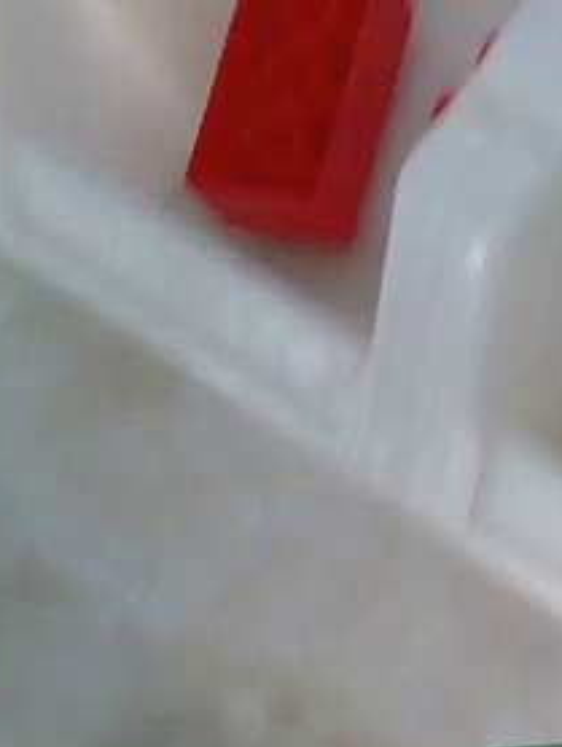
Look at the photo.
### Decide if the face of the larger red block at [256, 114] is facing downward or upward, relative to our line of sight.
Up.

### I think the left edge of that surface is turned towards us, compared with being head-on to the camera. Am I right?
No.

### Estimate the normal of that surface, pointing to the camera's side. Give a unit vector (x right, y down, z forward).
(-0.32, -0.37, -0.87)

